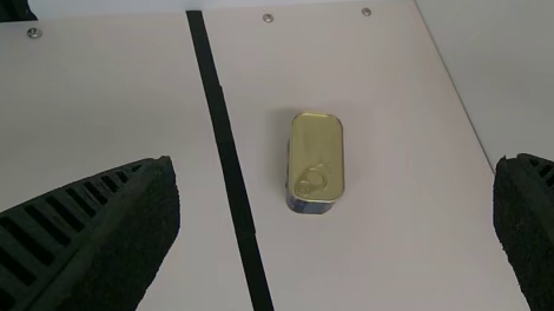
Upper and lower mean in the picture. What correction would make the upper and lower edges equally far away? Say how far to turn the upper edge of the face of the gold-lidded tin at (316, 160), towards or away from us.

Turn it 24 degrees towards us.

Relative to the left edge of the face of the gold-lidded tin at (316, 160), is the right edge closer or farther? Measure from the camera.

Farther.

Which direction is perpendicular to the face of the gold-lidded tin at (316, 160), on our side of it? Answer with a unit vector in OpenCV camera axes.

(0.10, -0.41, -0.91)

